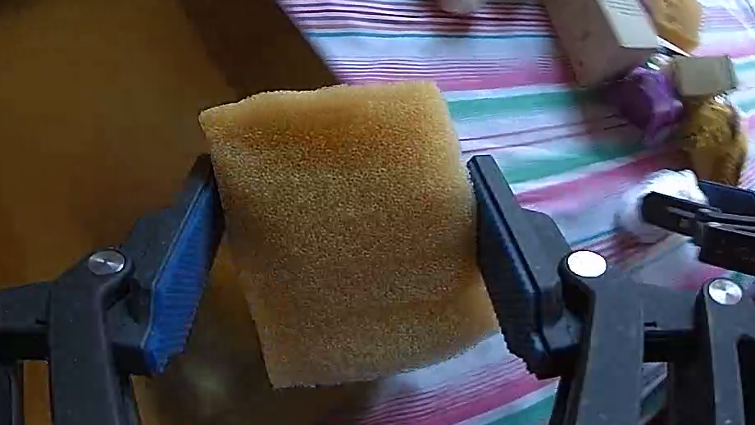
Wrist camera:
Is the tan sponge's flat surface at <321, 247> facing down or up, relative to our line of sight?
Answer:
down
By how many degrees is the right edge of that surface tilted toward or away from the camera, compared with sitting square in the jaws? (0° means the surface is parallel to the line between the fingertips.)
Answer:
toward the camera by 6°
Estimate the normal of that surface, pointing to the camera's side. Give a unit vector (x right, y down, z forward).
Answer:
[-0.02, 0.12, -0.99]
